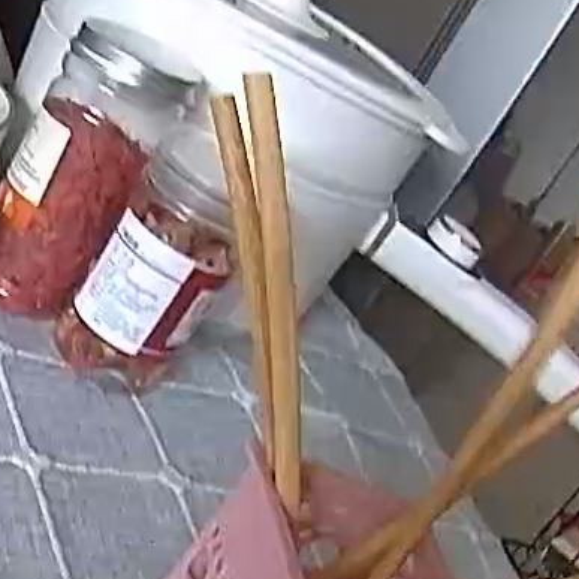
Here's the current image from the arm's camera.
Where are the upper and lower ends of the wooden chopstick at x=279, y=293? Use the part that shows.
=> x=255, y=72 and x=286, y=516
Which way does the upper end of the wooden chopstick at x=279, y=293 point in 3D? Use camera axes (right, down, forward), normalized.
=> (-0.03, -0.98, -0.17)
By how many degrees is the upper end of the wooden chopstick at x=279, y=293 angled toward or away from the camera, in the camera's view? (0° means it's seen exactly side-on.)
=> Toward by 11°.
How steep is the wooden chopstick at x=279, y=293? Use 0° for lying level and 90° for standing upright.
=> 53°.
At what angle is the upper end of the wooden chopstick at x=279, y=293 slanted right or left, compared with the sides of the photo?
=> Left by 4°.
